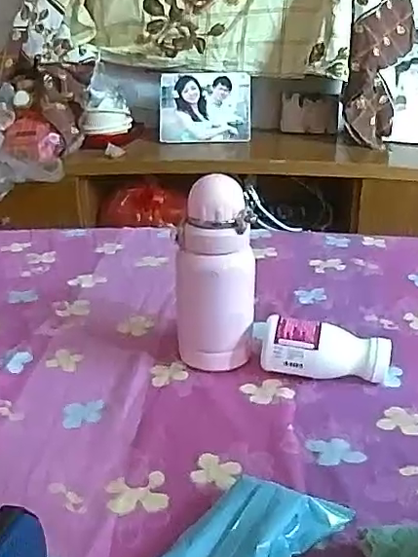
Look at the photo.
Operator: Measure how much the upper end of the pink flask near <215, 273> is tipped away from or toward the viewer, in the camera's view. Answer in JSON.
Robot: {"direction": "toward", "degrees": 19}
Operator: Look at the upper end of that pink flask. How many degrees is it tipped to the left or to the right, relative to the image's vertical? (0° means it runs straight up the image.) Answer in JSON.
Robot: {"direction": "none", "degrees": 0}
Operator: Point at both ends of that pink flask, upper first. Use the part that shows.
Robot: <216, 173> and <215, 372>
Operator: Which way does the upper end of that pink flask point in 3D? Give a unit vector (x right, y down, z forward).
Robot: (-0.01, -0.95, -0.32)
